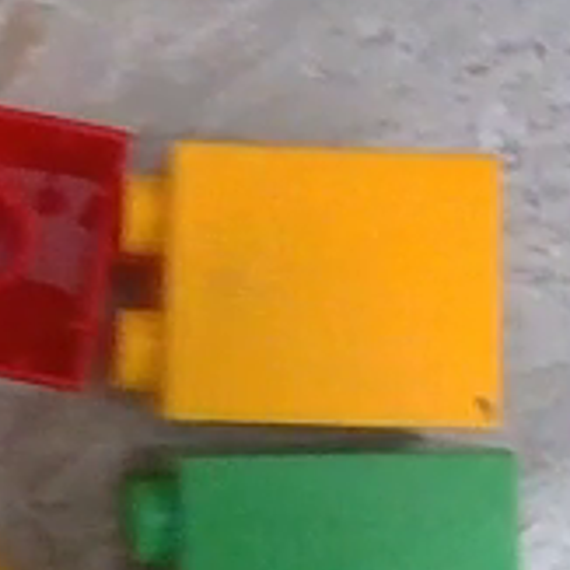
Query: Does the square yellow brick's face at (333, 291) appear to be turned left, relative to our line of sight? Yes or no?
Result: no
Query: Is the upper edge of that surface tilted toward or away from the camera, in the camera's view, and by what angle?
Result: 4° away from the camera
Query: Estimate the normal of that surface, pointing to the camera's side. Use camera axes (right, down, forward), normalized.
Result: (0.22, -0.07, -0.97)
